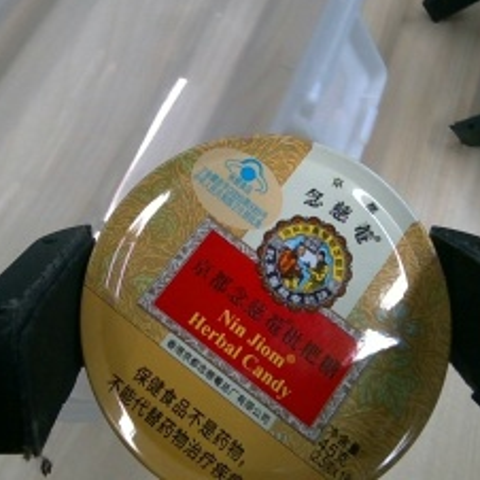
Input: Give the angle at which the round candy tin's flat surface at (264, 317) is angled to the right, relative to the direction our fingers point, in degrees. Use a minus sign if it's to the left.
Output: 1
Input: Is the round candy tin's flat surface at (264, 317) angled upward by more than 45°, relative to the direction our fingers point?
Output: No.
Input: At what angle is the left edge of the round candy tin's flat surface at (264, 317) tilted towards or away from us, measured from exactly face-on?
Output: Towards by 6°.
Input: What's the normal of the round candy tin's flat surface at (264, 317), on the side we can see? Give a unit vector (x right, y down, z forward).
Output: [0.06, -0.09, -0.99]
